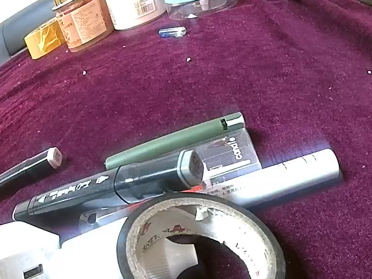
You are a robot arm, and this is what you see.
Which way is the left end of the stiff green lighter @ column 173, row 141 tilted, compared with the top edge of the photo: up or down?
down

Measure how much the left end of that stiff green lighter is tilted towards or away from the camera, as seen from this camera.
8° away

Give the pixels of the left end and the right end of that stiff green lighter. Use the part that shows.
column 105, row 166 and column 243, row 120

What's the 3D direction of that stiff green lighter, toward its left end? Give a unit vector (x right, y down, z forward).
(-0.95, 0.29, 0.10)

